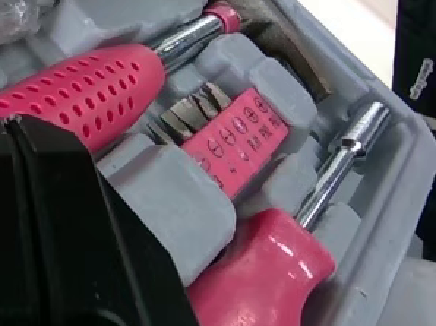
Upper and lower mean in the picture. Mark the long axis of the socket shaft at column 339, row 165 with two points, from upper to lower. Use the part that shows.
column 380, row 103 and column 300, row 224
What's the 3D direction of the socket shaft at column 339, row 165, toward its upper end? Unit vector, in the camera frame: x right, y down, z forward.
[0.43, -0.50, 0.75]
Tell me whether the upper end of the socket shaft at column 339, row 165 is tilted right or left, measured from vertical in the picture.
right
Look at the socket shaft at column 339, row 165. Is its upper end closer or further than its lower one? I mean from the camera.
further
